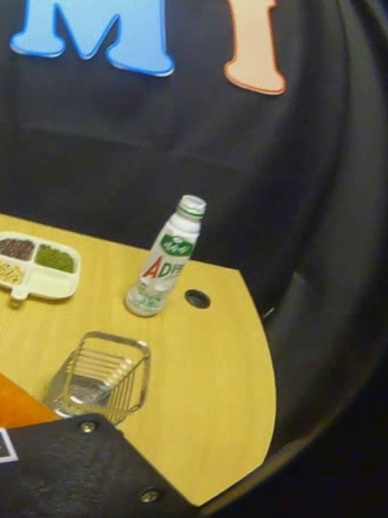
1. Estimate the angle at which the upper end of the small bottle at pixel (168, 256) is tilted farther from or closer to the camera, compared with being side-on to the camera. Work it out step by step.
Ends: upper (194, 196); lower (136, 314)
Axis, lower to upper (right, down, forward): (0.41, -0.86, -0.31)
Result: Closer by 20°
